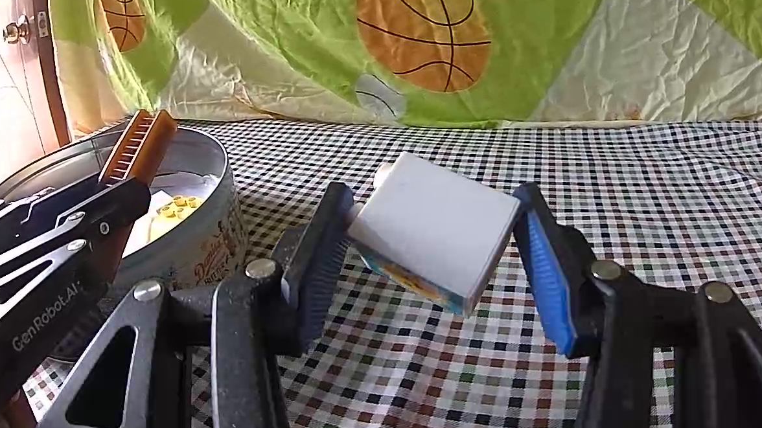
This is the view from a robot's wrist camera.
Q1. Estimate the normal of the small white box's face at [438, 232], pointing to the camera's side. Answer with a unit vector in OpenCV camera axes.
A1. [-0.18, -0.39, -0.90]

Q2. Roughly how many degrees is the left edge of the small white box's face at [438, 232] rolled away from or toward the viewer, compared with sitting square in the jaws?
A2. Away by 5°

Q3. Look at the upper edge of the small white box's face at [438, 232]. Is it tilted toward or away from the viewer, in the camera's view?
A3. Away

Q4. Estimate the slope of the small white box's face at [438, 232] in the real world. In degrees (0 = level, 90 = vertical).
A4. 33°

